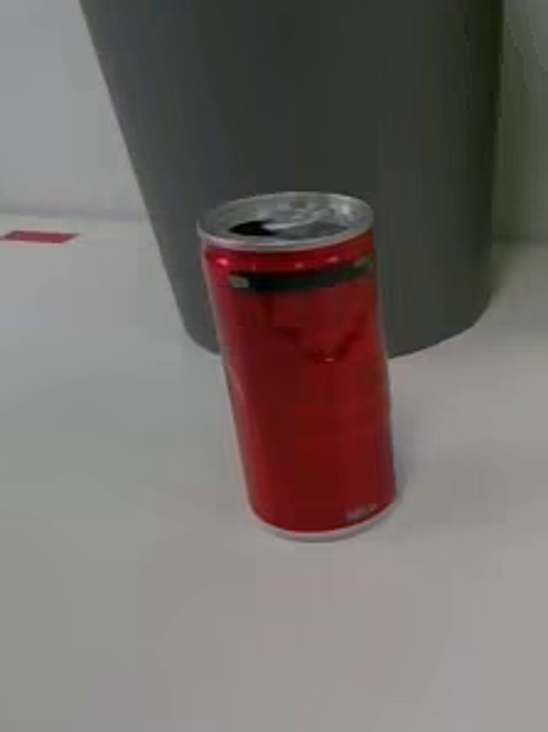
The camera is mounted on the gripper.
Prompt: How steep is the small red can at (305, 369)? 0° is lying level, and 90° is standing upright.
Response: 89°

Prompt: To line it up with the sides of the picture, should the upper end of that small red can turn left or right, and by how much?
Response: turn it 8° right

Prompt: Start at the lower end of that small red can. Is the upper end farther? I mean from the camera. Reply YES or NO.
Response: NO

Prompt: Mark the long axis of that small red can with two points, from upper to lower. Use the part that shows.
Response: (281, 193) and (328, 537)

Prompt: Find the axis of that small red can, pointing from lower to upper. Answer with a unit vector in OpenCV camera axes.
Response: [-0.12, -0.89, -0.43]

